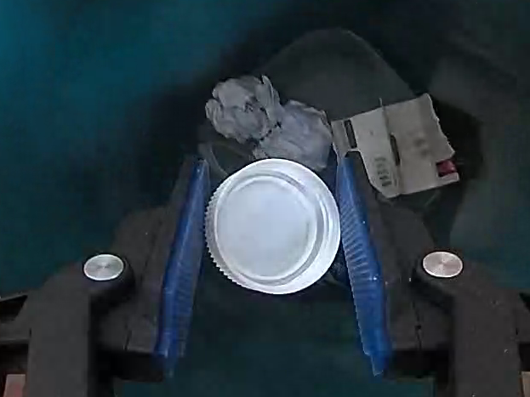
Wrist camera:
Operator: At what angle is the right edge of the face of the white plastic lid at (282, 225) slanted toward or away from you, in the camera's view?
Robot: 1° away
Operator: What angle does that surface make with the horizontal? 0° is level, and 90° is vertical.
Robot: 13°
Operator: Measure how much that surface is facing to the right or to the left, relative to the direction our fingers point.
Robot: 0°
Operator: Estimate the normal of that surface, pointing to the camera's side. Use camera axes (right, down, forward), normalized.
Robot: x=-0.01, y=-0.01, z=-1.00
